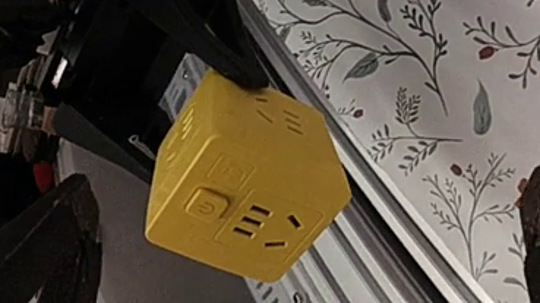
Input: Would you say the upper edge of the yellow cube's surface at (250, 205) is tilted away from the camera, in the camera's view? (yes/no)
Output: no
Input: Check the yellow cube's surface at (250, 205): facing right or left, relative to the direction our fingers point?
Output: right
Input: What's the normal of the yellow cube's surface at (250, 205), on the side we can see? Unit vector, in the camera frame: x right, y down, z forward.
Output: x=0.10, y=0.56, z=-0.82
